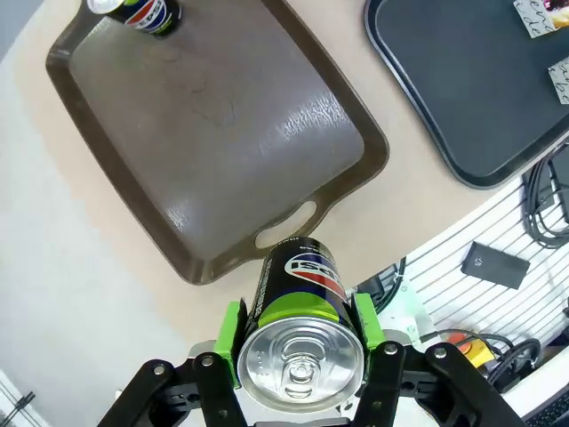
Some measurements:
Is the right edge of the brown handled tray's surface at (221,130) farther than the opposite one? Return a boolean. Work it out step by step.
Normal (right, down, forward): (-0.10, 0.28, -0.95)
Result: False
